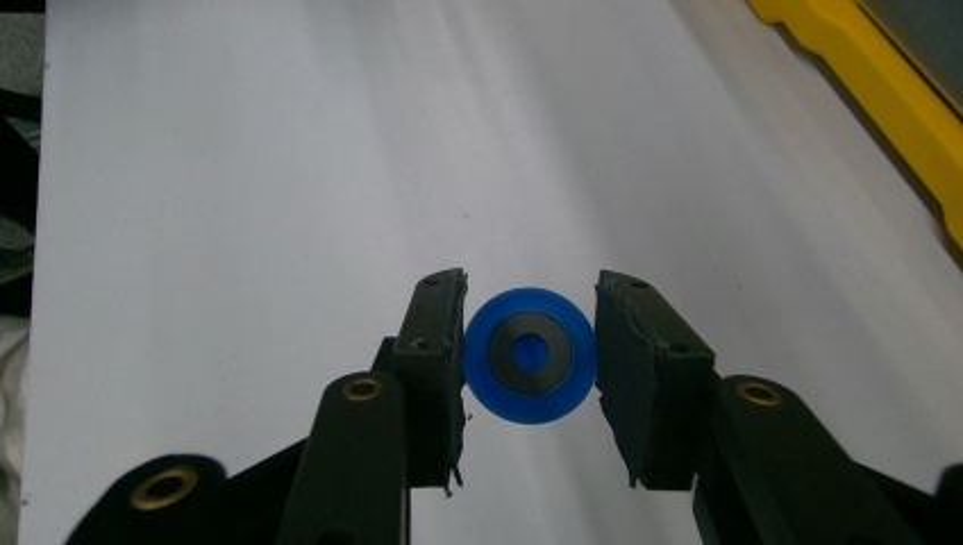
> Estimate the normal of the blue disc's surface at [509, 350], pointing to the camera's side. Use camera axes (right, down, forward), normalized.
x=-0.12, y=-0.18, z=-0.98
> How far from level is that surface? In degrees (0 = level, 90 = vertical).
12 degrees
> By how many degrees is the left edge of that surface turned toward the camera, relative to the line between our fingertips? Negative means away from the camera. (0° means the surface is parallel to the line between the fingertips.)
-8
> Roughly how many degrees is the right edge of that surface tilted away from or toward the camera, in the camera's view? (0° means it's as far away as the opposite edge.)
Toward by 4 degrees
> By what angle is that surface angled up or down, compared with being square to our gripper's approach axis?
Up by 28 degrees
